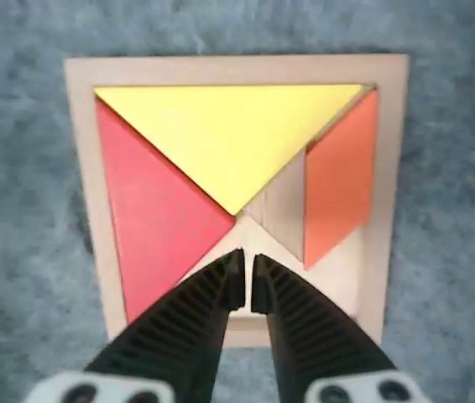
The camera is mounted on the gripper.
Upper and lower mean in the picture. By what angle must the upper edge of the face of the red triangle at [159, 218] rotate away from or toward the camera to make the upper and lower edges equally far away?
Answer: Turn it away from the camera by 20 deg
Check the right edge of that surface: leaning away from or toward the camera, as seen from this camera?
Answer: Toward
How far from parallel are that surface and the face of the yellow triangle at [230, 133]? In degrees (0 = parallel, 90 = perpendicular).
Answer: 3 deg
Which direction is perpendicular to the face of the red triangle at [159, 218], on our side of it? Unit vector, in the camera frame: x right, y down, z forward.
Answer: x=-0.12, y=0.28, z=-0.95
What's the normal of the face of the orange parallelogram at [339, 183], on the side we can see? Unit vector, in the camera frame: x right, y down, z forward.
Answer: x=-0.08, y=0.28, z=-0.96
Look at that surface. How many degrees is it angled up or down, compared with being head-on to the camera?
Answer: Down by 14 deg
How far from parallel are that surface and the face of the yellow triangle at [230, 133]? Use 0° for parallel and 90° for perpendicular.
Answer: 3 deg
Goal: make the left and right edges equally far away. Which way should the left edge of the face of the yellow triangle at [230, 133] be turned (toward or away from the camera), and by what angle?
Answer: Turn it toward the camera by 7 deg
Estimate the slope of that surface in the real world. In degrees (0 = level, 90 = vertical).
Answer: 3 deg
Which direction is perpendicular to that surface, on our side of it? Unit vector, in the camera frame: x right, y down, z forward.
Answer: x=-0.10, y=0.24, z=-0.97
